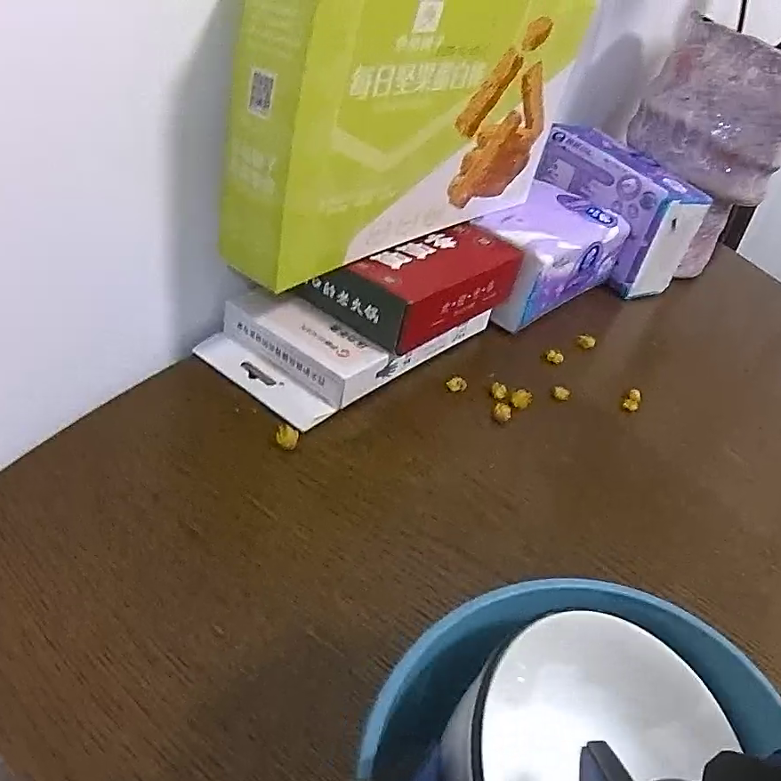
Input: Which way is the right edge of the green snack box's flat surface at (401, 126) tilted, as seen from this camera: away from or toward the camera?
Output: Away.
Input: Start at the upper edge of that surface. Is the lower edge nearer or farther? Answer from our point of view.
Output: Farther.
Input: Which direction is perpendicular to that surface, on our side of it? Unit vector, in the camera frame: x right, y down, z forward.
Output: [0.71, 0.55, -0.44]
